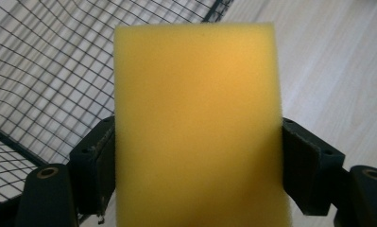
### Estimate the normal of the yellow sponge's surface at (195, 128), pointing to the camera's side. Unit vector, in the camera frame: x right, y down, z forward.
x=0.09, y=-0.03, z=-1.00

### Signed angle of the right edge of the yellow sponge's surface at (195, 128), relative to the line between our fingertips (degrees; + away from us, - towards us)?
2

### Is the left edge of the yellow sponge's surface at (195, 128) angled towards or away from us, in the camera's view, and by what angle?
towards by 7°

